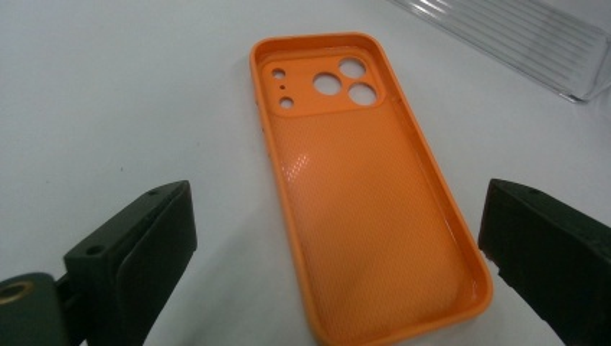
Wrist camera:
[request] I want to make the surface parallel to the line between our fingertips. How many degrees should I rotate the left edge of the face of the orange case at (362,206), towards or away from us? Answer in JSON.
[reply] {"turn": "away", "degrees": 7}
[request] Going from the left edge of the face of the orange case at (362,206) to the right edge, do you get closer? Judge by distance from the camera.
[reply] No
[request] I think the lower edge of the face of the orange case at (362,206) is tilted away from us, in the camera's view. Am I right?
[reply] No
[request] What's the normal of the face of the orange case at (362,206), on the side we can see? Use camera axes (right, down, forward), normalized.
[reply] x=0.13, y=-0.47, z=-0.87
